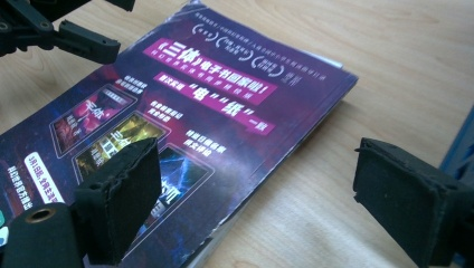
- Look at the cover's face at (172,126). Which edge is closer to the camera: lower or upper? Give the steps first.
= Normal (right, down, forward): x=-0.15, y=-0.54, z=-0.83
Result: The lower edge.
